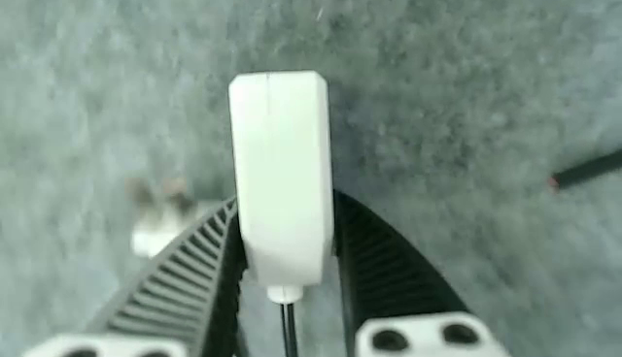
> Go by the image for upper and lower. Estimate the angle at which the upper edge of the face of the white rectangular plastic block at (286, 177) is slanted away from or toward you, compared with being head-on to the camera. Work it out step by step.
Normal (right, down, forward): x=-0.05, y=0.39, z=-0.92
Result: toward me by 23°
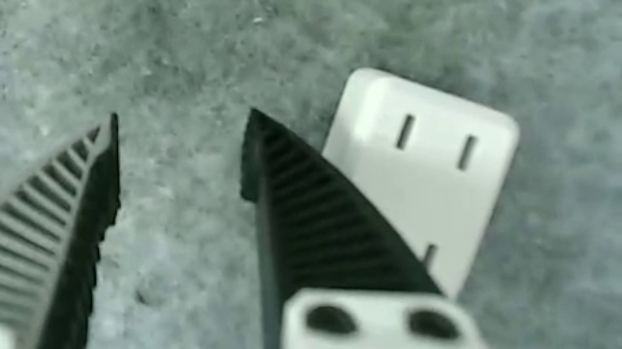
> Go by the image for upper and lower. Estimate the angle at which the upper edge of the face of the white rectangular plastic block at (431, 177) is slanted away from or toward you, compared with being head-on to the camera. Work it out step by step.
Normal (right, down, forward): x=0.07, y=0.36, z=-0.93
Result: toward me by 21°
